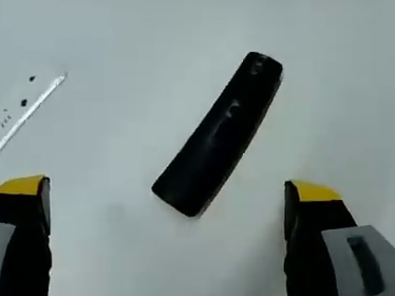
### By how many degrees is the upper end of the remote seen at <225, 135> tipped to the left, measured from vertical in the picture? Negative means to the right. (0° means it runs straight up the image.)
-32

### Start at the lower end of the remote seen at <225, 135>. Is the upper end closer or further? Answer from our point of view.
further

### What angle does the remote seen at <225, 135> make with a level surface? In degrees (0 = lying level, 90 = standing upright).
0°

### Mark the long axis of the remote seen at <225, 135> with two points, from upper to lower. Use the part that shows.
<269, 56> and <173, 207>

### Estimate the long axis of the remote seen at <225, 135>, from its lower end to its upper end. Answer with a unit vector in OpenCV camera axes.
x=0.55, y=-0.80, z=0.23

